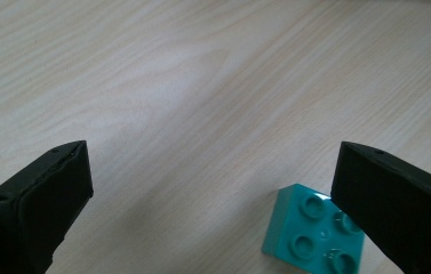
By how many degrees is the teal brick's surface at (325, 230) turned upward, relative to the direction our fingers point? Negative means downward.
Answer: 34
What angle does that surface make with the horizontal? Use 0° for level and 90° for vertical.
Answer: 3°
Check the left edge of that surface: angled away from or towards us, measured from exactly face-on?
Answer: towards
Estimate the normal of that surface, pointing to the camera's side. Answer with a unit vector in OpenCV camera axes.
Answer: (0.13, -0.28, -0.95)
